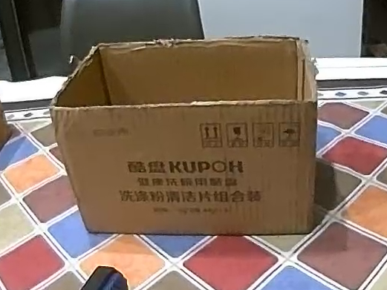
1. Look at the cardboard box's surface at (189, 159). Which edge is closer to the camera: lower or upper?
Upper
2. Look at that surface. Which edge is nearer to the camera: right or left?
Right
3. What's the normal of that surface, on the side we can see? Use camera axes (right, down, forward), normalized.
[-0.14, 0.57, -0.81]
